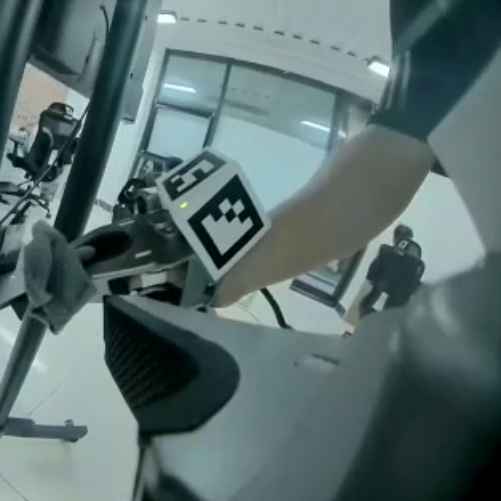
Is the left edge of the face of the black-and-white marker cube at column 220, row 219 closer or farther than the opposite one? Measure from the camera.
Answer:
Closer
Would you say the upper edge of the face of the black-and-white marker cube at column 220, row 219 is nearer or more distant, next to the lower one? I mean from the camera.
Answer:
Nearer
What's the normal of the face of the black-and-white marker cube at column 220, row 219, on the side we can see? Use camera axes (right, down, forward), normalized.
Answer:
[0.56, 0.29, -0.77]
